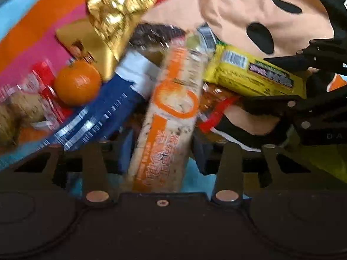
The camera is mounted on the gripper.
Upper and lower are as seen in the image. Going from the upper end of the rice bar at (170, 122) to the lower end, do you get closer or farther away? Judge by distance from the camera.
closer

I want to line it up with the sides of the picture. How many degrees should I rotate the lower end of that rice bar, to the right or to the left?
turn it 14° to the right

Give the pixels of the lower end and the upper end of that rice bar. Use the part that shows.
(151, 196) and (187, 48)

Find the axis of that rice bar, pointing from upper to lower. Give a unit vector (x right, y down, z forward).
[-0.22, 0.92, -0.32]

